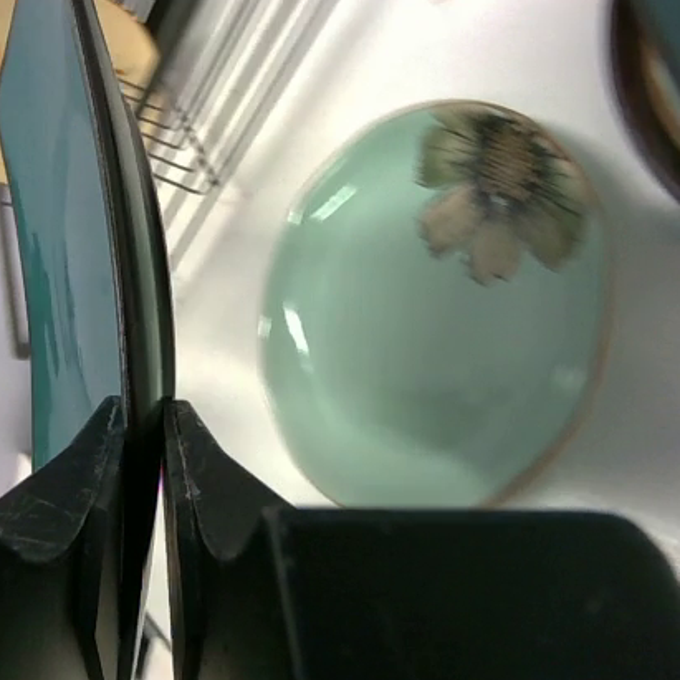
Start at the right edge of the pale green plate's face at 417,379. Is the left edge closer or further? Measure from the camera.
Further.
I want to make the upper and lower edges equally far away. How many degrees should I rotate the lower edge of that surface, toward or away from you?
Turn it 5 deg away from me.
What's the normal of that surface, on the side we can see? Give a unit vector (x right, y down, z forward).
[-0.74, -0.11, -0.67]
